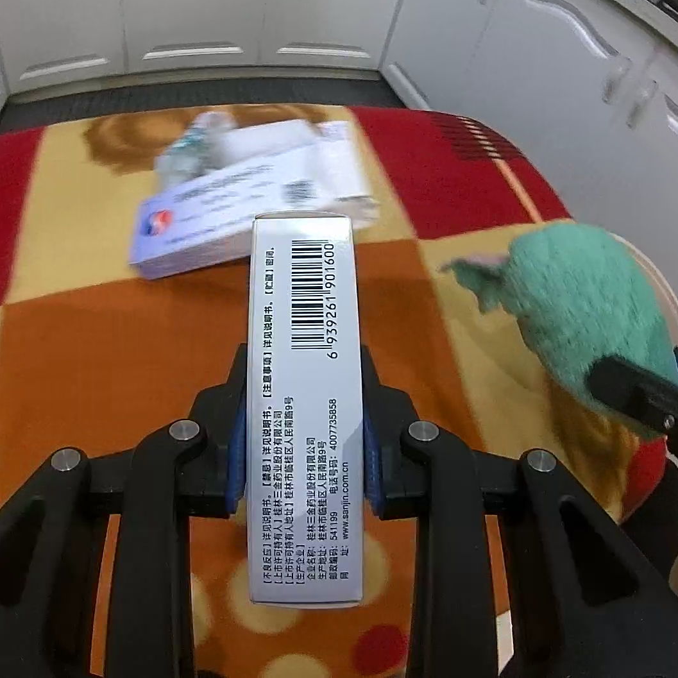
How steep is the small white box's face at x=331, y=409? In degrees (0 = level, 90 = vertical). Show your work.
Normal (right, down, forward): (0.06, -0.19, -0.98)
Up: (0.23, -0.42, -0.88)
Result: 17°.
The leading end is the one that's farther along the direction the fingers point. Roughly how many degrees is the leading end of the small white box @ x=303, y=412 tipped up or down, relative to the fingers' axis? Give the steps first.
Ends: upper x=302, y=212; lower x=304, y=607
Axis, lower to upper (right, down, forward): (-0.03, -0.98, 0.18)
Fingers: (-0.10, -0.44, 0.89)
Result: 53° up.
